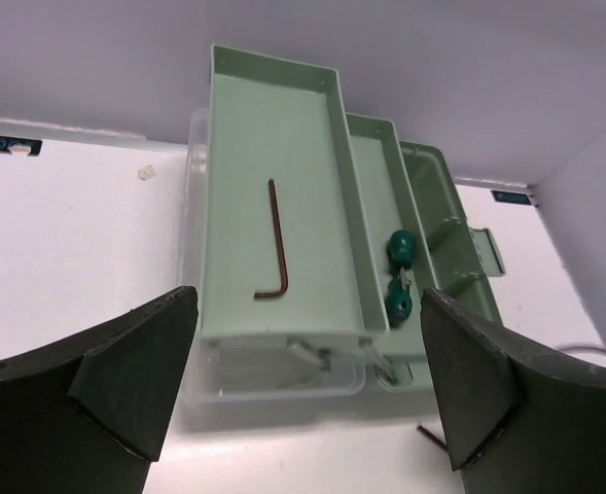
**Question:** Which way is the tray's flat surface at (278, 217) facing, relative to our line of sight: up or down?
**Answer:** Up.

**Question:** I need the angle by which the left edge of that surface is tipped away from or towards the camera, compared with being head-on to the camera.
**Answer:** 16° towards the camera.

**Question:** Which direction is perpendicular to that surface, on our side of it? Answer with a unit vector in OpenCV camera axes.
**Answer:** [0.28, -0.51, -0.82]

